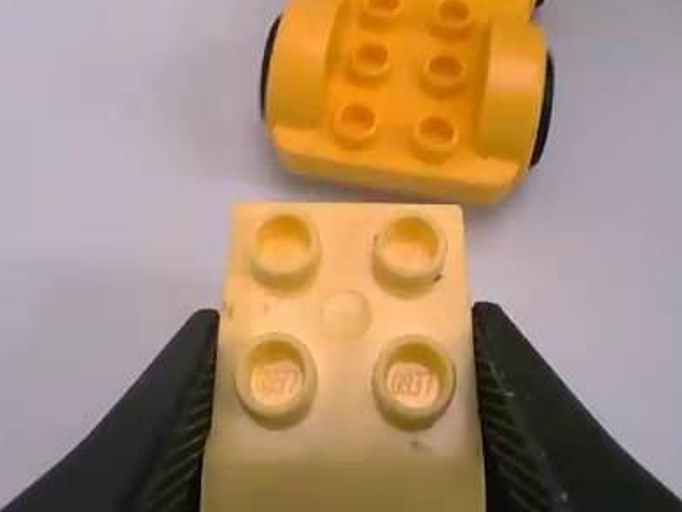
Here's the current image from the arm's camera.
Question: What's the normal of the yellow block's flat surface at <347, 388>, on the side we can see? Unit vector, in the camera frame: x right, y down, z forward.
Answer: x=0.00, y=-0.42, z=-0.91

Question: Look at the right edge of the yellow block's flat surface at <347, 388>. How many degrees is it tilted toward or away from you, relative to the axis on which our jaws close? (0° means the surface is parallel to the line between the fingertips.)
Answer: 1° away from me.

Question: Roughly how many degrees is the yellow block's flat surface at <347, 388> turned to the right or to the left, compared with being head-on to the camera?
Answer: 1° to the right.

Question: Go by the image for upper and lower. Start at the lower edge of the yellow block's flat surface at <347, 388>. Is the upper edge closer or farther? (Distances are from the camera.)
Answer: Farther.

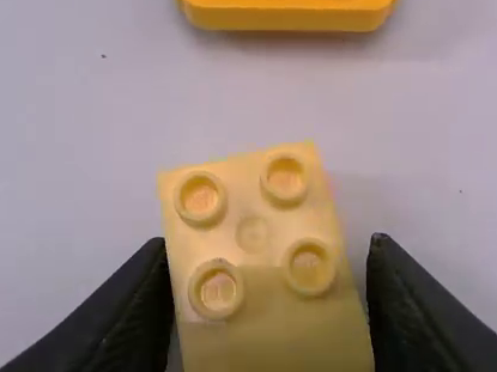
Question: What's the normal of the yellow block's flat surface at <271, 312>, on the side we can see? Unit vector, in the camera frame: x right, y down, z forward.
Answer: x=0.00, y=-0.08, z=-1.00

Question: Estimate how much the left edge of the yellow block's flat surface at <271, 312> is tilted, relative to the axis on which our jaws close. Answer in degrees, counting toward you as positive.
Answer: 3

